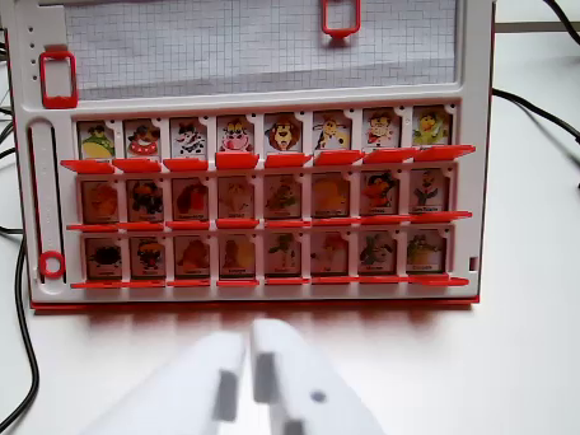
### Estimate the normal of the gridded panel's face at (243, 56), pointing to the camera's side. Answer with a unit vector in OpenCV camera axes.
[0.13, 0.06, -0.99]

